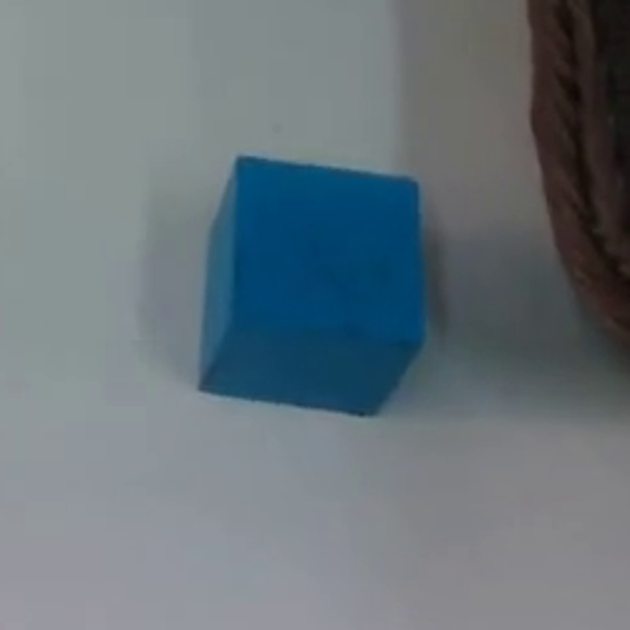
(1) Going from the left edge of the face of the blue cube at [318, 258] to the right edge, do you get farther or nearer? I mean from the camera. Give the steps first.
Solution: Normal (right, down, forward): x=0.21, y=-0.43, z=-0.88
Result: Farther.
